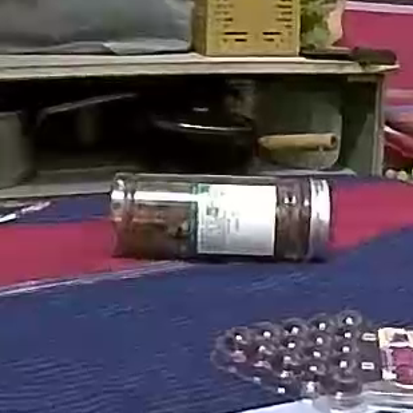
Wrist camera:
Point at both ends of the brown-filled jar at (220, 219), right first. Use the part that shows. (330, 222) and (110, 216)
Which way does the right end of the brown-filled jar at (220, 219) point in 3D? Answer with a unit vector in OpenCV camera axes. x=1.00, y=0.03, z=-0.09
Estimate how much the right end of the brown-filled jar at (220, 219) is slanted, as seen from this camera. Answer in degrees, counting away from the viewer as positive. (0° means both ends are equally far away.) -4
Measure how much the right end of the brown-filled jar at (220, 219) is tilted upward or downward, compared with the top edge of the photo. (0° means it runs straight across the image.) 2 deg downward
